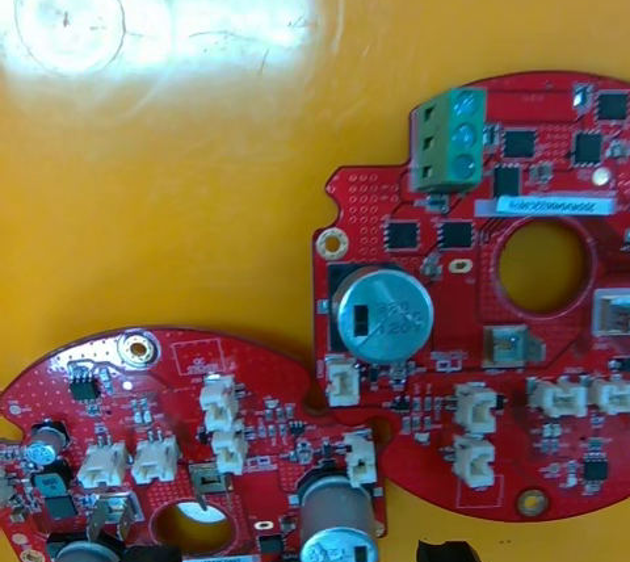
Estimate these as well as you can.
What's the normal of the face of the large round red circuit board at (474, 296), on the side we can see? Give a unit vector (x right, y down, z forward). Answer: [0.03, 0.07, -1.00]
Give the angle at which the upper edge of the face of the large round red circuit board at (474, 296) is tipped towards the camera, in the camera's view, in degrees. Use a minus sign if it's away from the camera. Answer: 6
